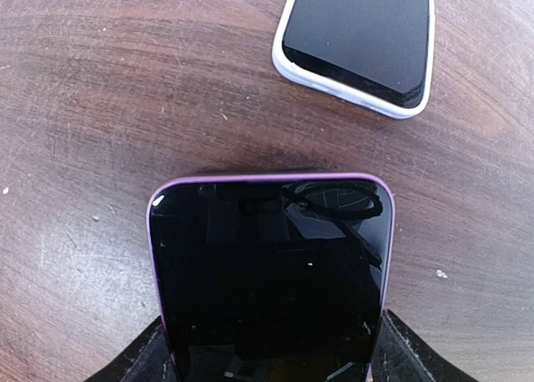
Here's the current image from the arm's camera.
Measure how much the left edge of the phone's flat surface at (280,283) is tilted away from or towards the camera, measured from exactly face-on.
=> 7 deg towards the camera
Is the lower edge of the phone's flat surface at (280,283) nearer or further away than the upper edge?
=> further away
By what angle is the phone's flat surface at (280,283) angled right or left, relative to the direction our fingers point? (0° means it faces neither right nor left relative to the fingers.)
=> 6 deg right
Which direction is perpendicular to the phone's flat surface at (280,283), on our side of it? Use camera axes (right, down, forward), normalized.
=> [0.07, 0.11, -0.99]
